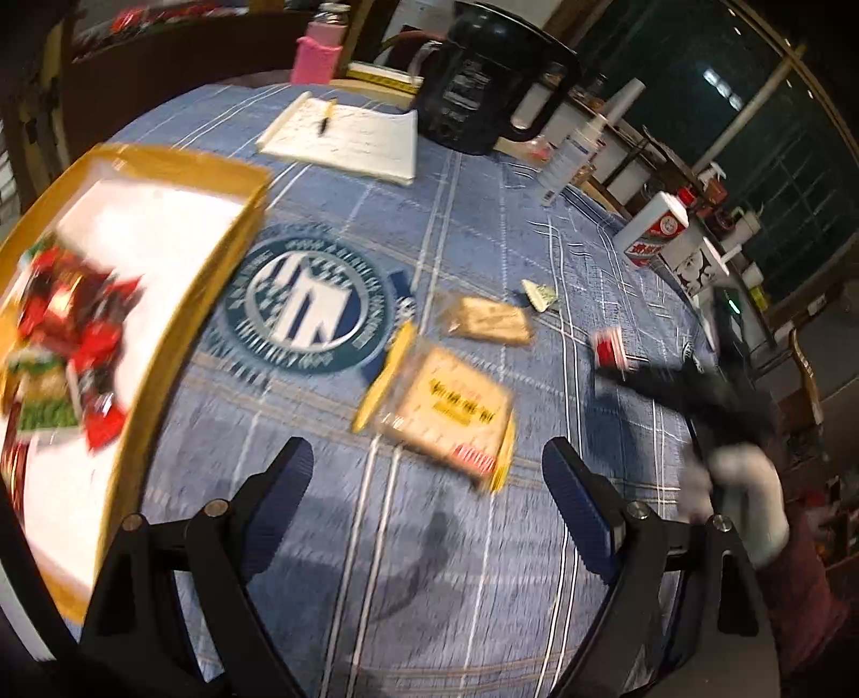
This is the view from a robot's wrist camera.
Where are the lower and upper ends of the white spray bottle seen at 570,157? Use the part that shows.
536,199 and 604,116

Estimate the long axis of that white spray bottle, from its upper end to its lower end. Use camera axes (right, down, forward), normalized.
x=-0.44, y=0.51, z=0.74

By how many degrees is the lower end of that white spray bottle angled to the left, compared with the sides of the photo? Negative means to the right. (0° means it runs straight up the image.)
40

